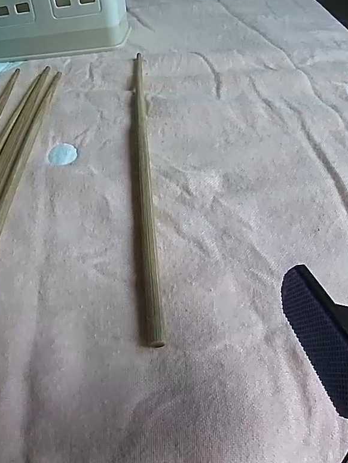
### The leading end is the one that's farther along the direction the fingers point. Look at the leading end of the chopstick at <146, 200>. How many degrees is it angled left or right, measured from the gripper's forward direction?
left by 2 degrees

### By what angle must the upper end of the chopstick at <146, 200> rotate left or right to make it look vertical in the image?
turn it right by 4 degrees

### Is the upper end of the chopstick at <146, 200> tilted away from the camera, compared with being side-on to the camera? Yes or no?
yes

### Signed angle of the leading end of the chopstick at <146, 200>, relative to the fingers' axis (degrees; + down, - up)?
-29

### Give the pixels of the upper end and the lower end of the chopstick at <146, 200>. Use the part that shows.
<136, 53> and <154, 347>

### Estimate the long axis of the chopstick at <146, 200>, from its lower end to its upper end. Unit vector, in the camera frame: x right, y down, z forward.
(-0.09, -0.81, 0.58)

